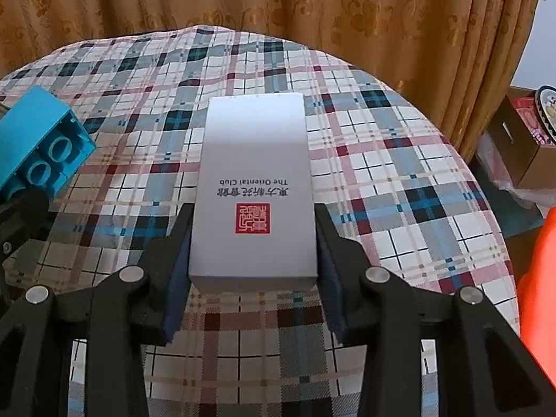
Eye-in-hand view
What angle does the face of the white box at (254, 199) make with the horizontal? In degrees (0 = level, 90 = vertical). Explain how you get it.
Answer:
Normal (right, down, forward): x=0.01, y=-0.41, z=-0.91
Up: x=-0.04, y=-0.59, z=-0.81
Result: 12 degrees.
